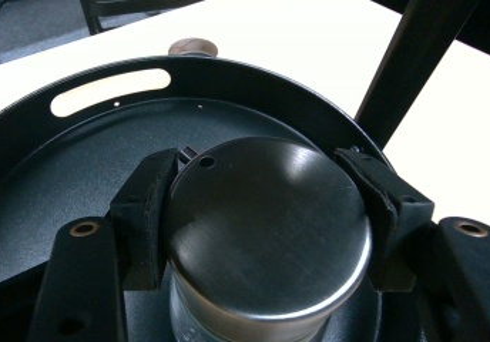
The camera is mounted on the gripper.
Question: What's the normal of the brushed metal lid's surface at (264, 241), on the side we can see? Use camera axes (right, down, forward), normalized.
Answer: x=0.03, y=-0.62, z=-0.78

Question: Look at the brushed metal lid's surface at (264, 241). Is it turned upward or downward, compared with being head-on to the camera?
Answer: up

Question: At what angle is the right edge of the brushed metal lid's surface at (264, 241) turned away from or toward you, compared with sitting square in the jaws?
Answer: 1 deg toward

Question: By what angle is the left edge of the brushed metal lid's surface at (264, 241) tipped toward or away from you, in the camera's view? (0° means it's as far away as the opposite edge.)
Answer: 5 deg toward

